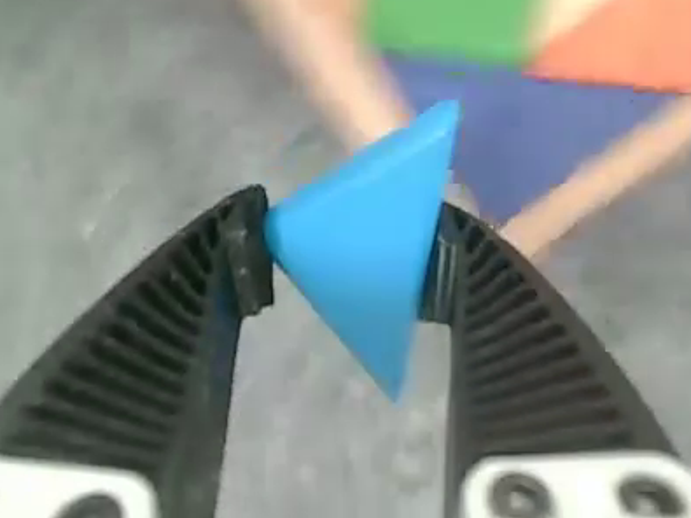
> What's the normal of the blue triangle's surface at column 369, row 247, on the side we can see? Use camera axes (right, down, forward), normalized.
(-0.01, 0.50, -0.87)
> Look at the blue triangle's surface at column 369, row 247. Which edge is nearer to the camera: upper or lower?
upper
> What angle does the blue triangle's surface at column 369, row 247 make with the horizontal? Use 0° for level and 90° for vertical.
7 deg
